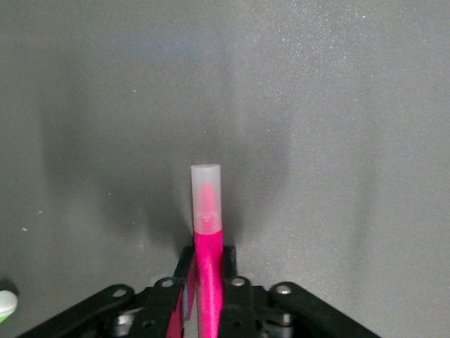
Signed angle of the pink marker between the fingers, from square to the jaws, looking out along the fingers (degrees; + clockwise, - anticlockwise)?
-1
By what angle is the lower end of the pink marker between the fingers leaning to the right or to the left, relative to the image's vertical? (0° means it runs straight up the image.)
Right by 2°
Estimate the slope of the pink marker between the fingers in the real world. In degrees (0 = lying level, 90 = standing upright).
5°
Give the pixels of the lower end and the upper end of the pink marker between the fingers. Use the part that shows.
(212, 337) and (205, 164)
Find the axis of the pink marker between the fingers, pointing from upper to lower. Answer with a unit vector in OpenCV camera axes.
[0.03, 1.00, 0.06]
